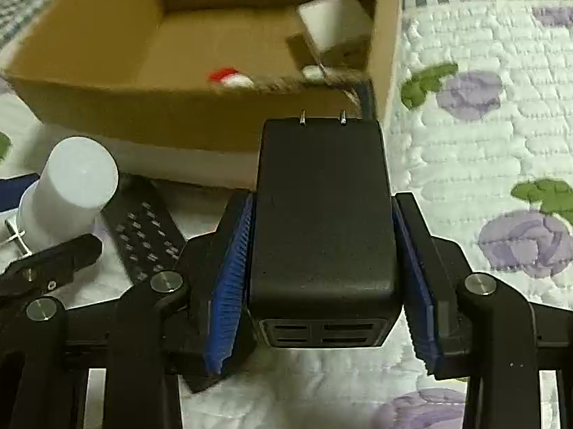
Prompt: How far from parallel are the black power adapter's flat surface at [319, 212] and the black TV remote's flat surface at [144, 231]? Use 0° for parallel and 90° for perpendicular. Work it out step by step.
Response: Normal (right, down, forward): (-0.01, -0.55, -0.83)
Other normal: (-0.28, -0.52, -0.80)
Result: 16°

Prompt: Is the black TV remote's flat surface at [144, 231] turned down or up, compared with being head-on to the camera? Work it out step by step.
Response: Normal (right, down, forward): (-0.28, -0.52, -0.80)
Result: up

